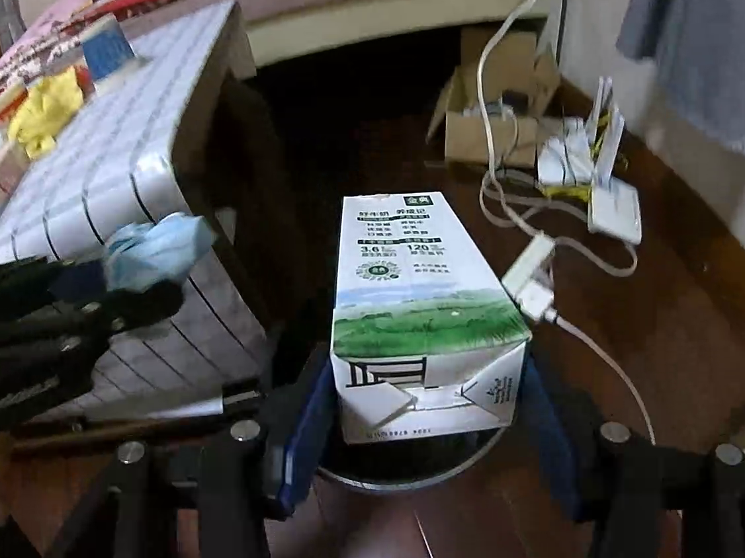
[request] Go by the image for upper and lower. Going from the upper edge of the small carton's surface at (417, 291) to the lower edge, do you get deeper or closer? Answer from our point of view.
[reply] Closer
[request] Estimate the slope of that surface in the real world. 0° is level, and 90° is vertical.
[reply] 19 deg
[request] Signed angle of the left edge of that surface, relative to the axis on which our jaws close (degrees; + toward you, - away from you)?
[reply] 0
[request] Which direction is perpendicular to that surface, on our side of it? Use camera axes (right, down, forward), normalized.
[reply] [-0.07, -0.81, -0.58]
